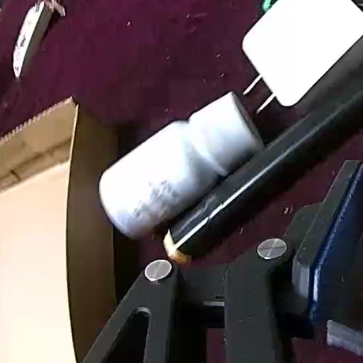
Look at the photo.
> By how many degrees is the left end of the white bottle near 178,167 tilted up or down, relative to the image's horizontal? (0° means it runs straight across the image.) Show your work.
Ends: left 110,220; right 249,116
Result: 37° down
